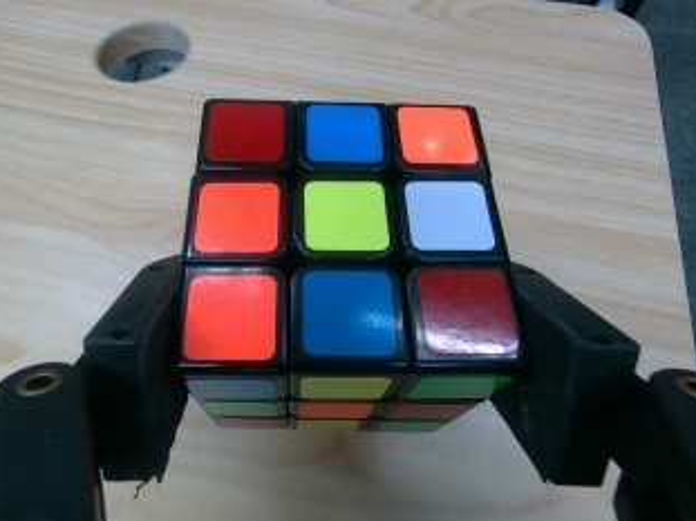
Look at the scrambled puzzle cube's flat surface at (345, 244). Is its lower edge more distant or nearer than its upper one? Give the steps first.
Normal (right, down, forward): [0.10, -0.41, -0.90]
Result: nearer

